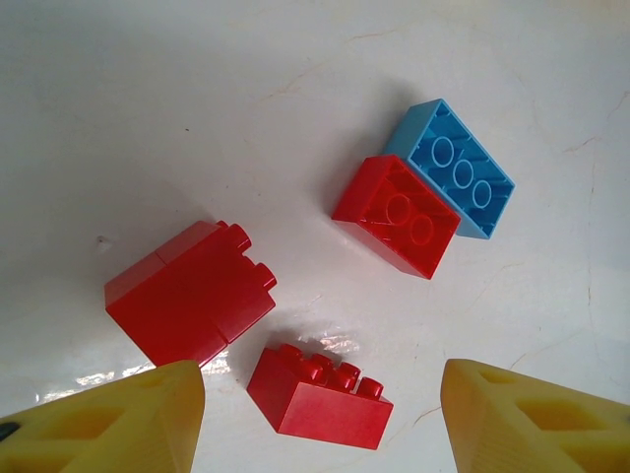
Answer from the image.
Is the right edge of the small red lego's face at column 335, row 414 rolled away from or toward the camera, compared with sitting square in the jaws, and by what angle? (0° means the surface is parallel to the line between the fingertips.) 29° away
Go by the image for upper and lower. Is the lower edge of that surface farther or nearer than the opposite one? Farther
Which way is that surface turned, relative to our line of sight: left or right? Right
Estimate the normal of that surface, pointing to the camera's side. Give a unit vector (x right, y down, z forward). [0.47, 0.12, -0.87]
